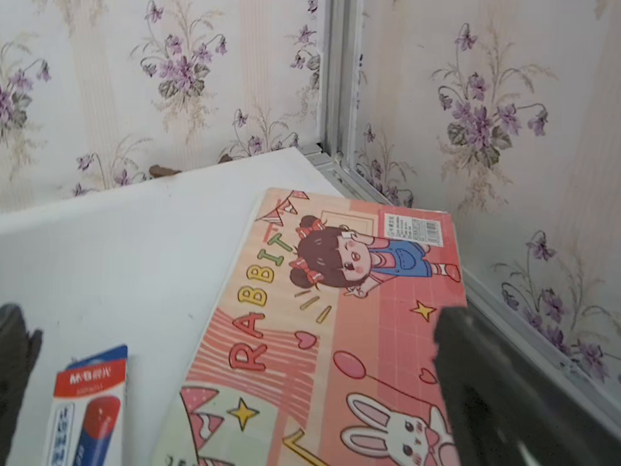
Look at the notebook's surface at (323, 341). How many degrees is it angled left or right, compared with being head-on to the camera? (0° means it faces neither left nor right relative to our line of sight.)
right by 6°
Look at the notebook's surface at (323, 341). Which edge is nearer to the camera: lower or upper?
lower
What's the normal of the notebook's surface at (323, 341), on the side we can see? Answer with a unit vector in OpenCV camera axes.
(0.05, -0.79, -0.61)
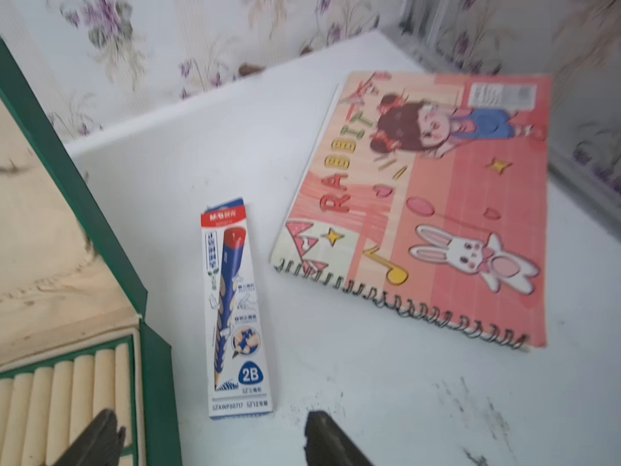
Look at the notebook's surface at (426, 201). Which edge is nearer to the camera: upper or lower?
lower
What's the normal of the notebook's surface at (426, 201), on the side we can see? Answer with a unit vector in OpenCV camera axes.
(0.06, -0.58, -0.81)
